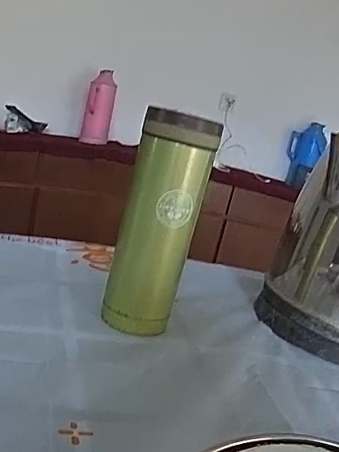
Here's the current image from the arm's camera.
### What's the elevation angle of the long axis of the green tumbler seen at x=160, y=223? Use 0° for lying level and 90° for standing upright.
87°

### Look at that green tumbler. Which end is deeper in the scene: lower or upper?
the lower end

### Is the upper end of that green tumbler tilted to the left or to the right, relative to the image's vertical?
to the right

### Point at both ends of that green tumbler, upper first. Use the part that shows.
x=189, y=114 and x=132, y=334

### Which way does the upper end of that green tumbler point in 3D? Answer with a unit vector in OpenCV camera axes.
x=0.25, y=-0.95, z=-0.17

